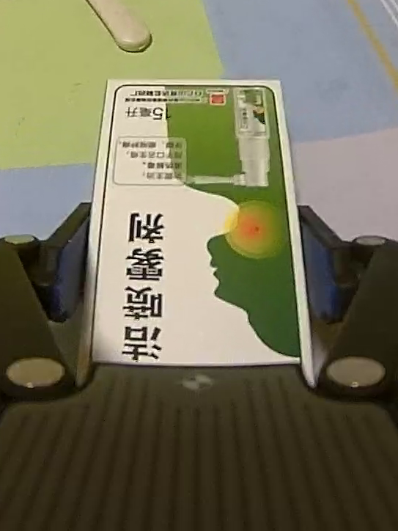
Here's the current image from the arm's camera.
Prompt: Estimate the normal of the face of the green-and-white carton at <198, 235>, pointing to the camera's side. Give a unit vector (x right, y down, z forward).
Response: (0.01, -0.40, -0.92)

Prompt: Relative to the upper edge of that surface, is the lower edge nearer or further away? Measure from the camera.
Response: nearer

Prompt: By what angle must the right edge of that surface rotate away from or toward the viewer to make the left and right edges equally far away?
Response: turn it 1 degree toward the viewer

